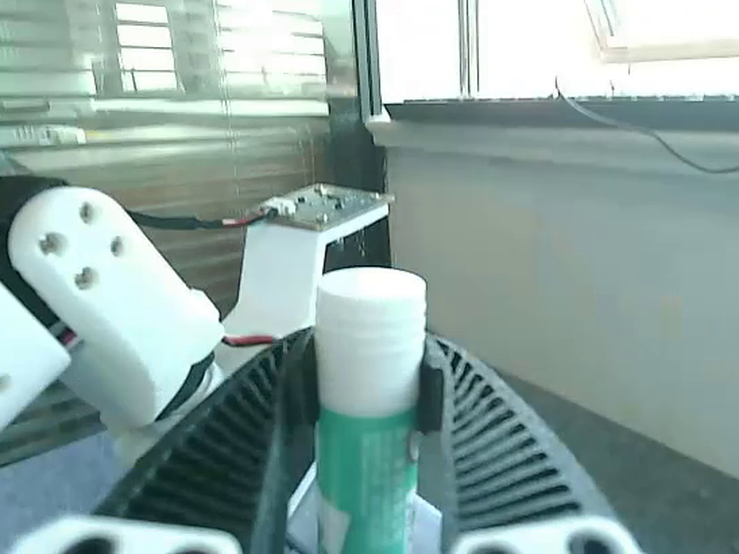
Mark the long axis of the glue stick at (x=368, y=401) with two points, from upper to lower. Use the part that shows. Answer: (x=368, y=268) and (x=367, y=553)
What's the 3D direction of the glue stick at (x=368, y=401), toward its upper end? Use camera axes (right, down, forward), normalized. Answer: (0.00, -0.97, -0.23)
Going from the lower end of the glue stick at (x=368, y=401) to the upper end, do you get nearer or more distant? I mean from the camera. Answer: nearer
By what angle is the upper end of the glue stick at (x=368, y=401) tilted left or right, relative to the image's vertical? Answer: 0°
